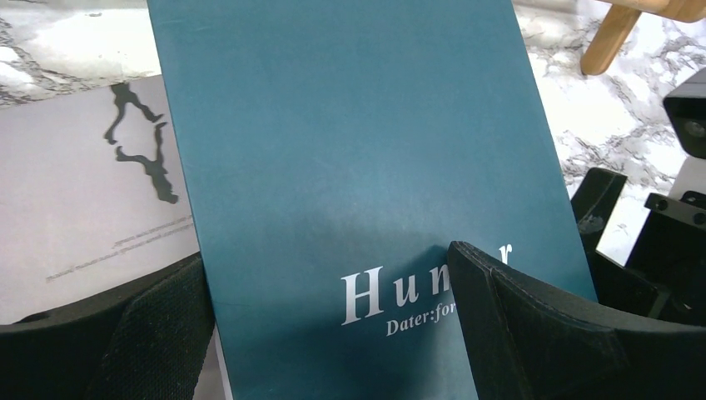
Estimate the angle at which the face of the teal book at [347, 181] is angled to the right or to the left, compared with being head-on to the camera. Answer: to the right by 18 degrees
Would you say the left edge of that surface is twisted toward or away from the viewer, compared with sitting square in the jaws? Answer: toward the viewer
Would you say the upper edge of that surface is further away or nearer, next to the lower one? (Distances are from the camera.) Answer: further away
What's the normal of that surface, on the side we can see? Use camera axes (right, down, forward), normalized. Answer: x=0.32, y=-0.11, z=-0.94
